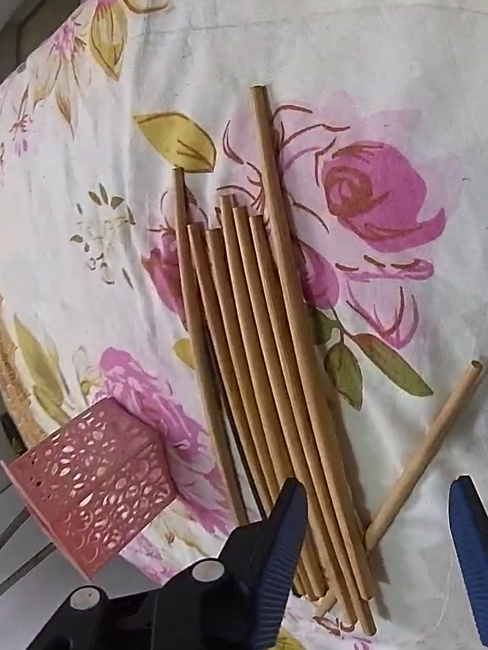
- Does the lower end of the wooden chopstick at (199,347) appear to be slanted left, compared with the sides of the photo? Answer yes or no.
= no
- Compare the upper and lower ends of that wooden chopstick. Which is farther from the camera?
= lower
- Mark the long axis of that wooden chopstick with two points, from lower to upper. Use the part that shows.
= (243,524) and (176,167)
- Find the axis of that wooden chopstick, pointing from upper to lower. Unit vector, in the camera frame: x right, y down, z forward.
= (0.12, 0.90, 0.41)
